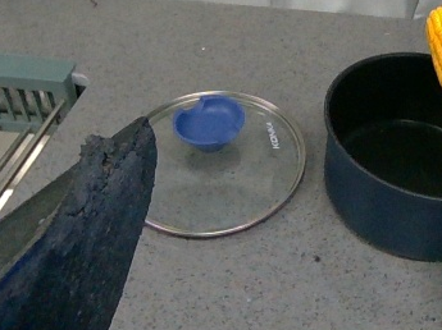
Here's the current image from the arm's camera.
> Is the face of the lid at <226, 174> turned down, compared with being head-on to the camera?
Nope
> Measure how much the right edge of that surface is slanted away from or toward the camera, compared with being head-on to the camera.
5 degrees toward the camera
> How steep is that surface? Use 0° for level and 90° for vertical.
0 degrees
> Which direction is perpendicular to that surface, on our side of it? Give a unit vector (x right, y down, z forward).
[-0.06, -0.68, -0.73]
